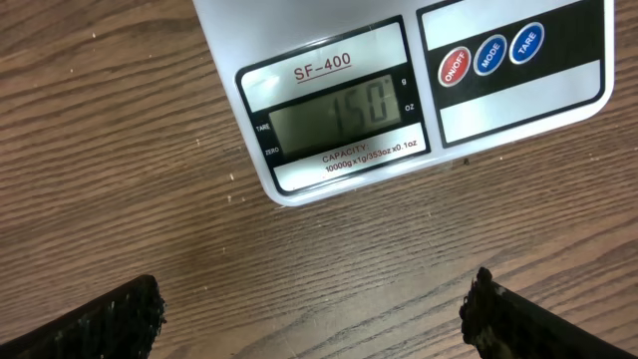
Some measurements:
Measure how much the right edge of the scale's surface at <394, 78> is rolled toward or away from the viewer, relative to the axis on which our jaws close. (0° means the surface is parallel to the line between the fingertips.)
Away from the viewer by 1°.
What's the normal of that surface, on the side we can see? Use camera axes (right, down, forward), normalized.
x=0.02, y=0.32, z=-0.95
